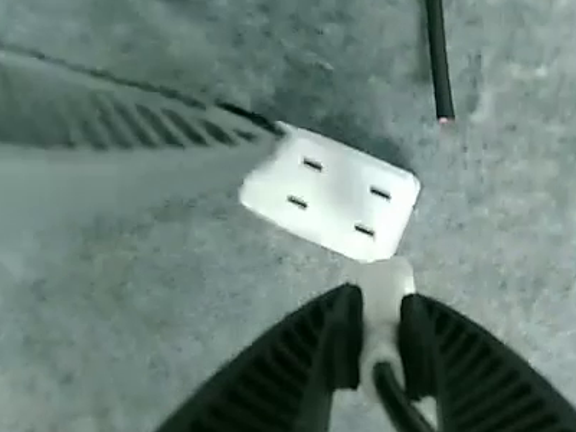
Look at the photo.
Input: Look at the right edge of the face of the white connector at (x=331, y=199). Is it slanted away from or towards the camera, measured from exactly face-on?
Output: towards the camera
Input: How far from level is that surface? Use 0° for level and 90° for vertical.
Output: 2°
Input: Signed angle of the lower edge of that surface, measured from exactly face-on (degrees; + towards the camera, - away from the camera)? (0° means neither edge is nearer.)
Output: 0
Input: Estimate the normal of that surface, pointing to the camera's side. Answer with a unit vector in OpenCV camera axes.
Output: (-0.25, 0.03, -0.97)
